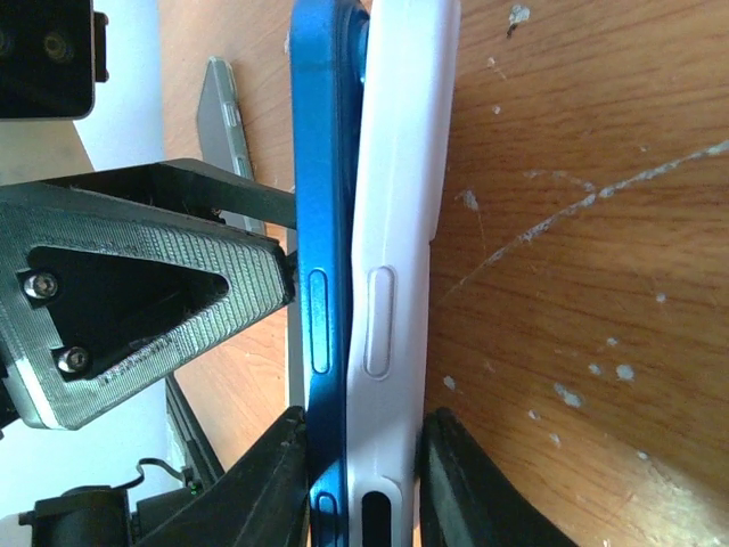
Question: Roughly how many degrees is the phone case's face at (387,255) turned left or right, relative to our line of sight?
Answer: left by 9°

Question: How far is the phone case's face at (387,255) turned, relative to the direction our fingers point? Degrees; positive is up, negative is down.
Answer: 20

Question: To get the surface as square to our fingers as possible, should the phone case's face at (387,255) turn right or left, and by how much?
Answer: turn it right by 12°

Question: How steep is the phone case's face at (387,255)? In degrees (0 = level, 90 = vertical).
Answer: 46°

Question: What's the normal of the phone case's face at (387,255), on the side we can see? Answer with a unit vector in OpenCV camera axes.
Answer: x=-0.21, y=0.14, z=-0.97

